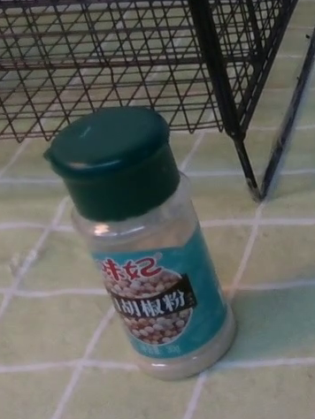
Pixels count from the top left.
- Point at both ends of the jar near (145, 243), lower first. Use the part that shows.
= (192, 375) and (97, 111)
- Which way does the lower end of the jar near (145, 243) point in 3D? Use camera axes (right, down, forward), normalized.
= x=0.26, y=0.78, z=0.57
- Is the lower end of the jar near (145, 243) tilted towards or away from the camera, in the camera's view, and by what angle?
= away by 37°
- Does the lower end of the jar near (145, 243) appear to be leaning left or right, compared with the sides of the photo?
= right
